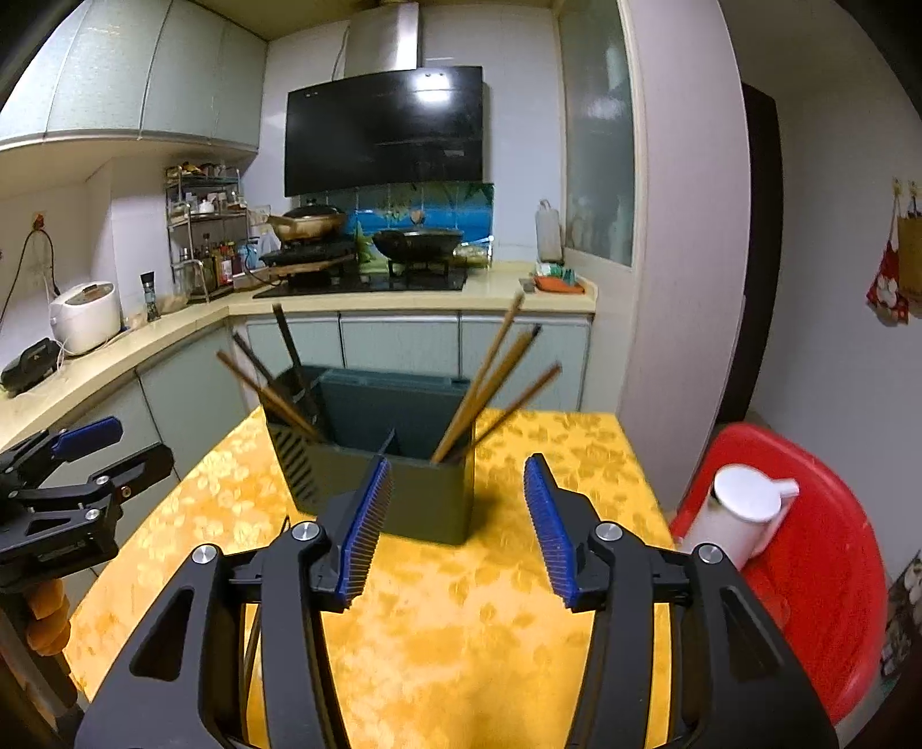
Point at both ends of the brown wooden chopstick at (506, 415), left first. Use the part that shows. (450, 464) and (560, 364)
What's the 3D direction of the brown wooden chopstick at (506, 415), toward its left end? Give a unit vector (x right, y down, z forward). x=-0.51, y=0.60, z=0.61
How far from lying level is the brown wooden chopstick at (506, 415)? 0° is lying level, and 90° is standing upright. 53 degrees
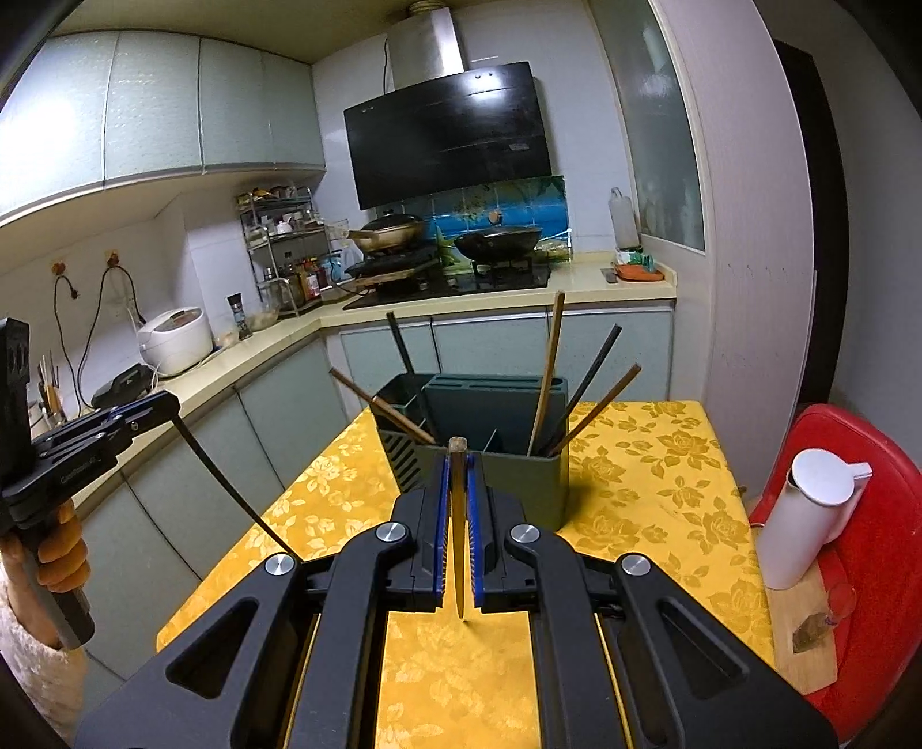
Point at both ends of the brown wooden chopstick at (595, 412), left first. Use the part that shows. (548, 456) and (639, 365)
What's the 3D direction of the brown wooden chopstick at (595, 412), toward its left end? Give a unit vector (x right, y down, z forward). x=-0.31, y=0.62, z=0.72
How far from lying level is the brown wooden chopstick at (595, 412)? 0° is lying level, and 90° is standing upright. 53 degrees
